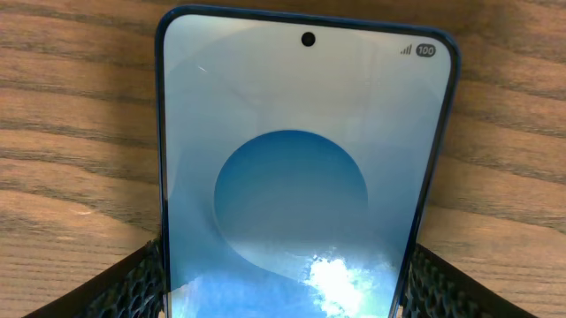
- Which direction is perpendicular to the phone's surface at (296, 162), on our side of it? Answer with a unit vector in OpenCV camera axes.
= [-0.03, 0.31, -0.95]
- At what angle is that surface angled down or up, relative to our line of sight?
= down by 18 deg
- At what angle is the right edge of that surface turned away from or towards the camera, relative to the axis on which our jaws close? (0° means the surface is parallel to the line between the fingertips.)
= towards the camera by 1 deg
